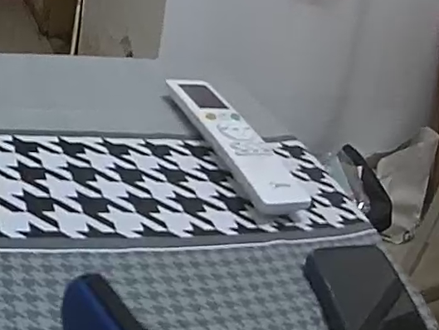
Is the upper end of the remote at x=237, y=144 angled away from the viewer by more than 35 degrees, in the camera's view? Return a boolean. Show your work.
Ends: upper x=174, y=72; lower x=293, y=221
Axis, lower to upper (right, down, forward): [-0.44, -0.56, 0.70]
Result: True
